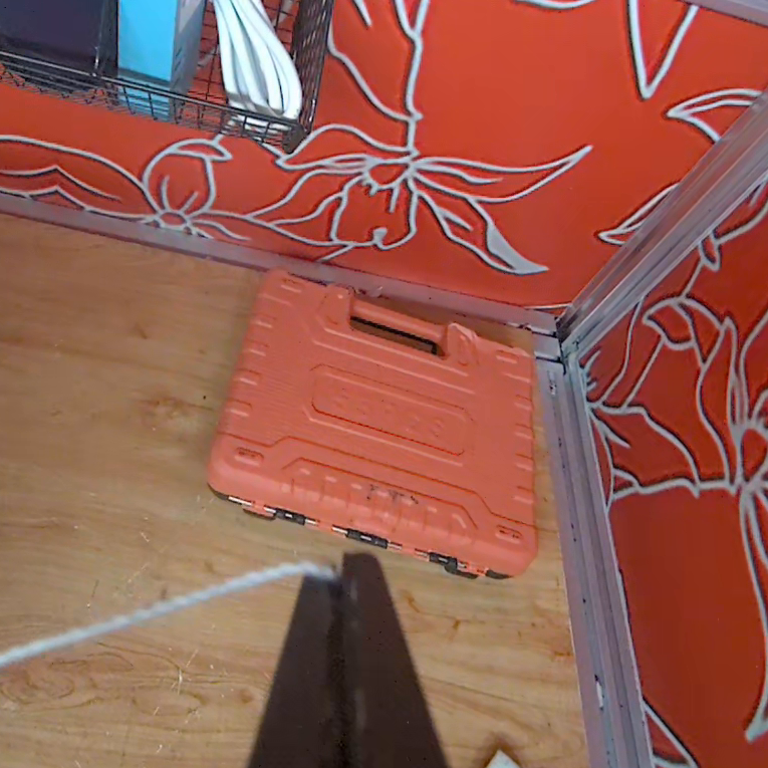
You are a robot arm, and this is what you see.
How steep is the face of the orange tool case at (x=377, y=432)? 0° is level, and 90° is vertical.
0°
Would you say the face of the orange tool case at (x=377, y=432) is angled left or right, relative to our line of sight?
right
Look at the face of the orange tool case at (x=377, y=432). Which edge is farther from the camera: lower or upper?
the upper edge
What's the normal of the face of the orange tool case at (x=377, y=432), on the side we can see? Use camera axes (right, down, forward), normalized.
x=0.30, y=-0.47, z=-0.83
